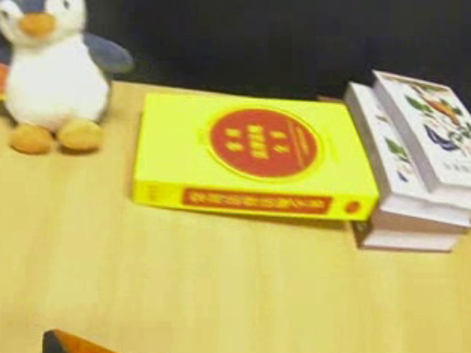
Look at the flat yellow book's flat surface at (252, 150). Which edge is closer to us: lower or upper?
Lower.

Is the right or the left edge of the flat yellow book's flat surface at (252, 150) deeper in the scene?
Right.

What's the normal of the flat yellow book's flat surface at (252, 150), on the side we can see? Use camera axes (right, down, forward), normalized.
(0.14, -0.71, -0.69)

